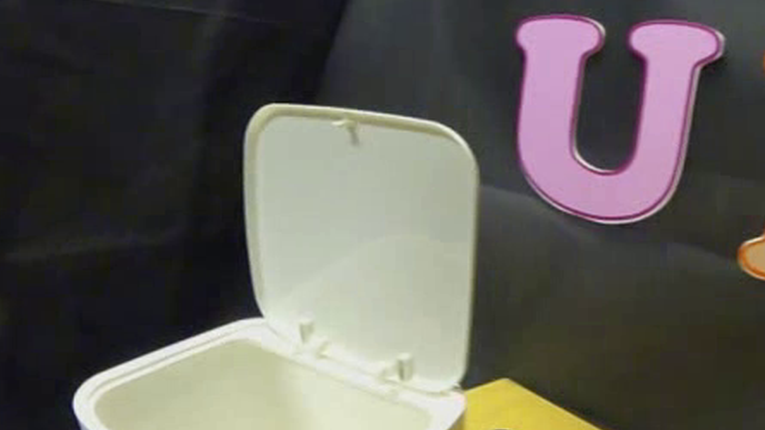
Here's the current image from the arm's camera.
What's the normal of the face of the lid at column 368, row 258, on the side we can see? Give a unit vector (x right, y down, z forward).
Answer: (-0.61, 0.15, -0.78)
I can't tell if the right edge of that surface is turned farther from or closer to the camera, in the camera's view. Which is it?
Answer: Closer to the camera.
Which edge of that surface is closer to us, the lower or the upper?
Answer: The upper edge.
